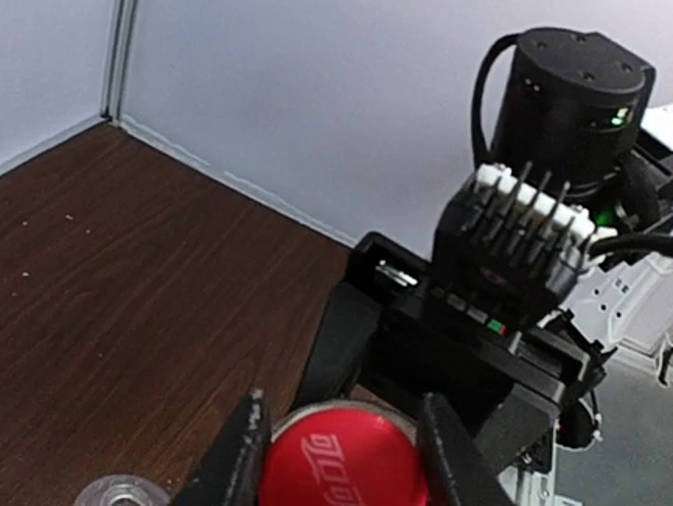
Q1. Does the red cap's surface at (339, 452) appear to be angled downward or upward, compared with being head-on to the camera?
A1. upward

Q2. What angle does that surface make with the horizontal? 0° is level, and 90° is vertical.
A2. 27 degrees

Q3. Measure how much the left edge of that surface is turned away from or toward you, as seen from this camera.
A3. 3 degrees away from me

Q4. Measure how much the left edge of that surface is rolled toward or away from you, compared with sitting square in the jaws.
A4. 3 degrees away from me

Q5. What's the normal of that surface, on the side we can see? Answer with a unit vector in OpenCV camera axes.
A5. x=-0.05, y=-0.52, z=-0.85

